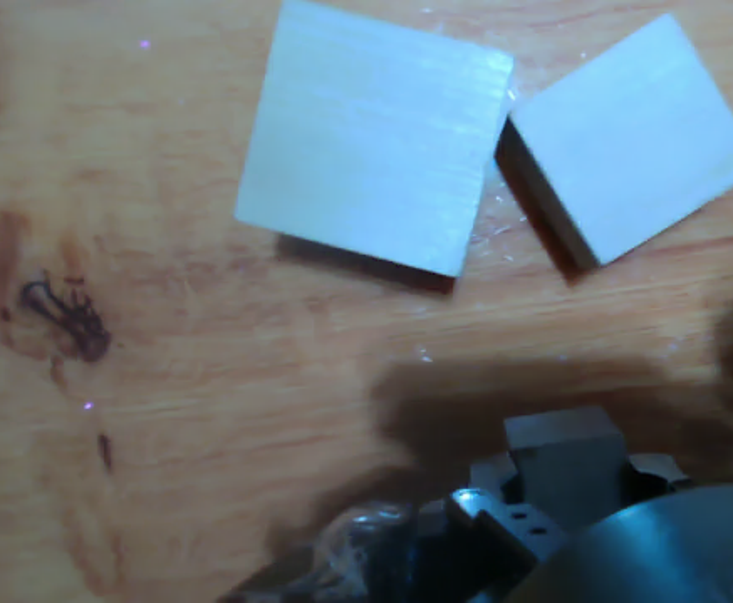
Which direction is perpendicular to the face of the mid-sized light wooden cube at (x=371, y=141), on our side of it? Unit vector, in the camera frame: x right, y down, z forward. (-0.13, 0.07, -0.99)
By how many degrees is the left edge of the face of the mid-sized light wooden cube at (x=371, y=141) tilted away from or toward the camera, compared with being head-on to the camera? Away from the camera by 7 deg
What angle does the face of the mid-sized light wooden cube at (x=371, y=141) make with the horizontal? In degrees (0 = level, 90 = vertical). 1 deg
